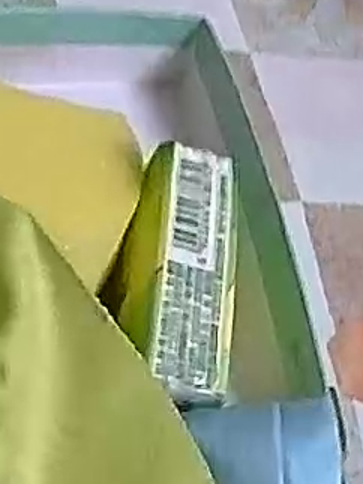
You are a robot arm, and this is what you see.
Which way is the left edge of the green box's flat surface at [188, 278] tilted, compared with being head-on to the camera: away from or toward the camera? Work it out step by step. Normal (right, down, forward): [0.35, -0.50, -0.79]
Result: Toward
